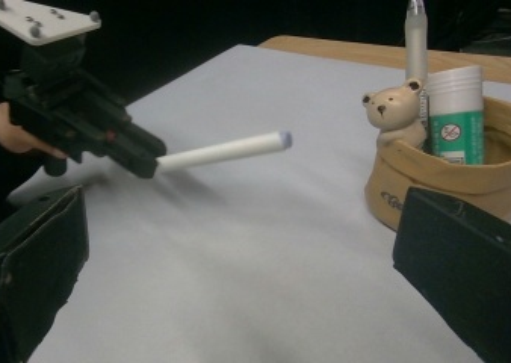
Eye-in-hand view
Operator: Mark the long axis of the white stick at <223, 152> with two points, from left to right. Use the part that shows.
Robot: <156, 165> and <291, 138>
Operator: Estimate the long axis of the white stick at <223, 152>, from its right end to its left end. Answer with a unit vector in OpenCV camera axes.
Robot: x=-0.83, y=0.10, z=0.55
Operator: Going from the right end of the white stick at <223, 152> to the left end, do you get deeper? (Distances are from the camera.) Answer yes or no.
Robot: yes
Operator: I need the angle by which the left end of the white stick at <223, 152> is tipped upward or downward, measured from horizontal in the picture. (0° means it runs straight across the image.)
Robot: 11 degrees downward
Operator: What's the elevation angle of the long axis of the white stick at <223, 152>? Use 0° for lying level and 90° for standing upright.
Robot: 16 degrees
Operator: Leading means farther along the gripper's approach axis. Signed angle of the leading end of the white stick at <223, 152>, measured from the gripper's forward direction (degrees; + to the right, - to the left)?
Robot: -51
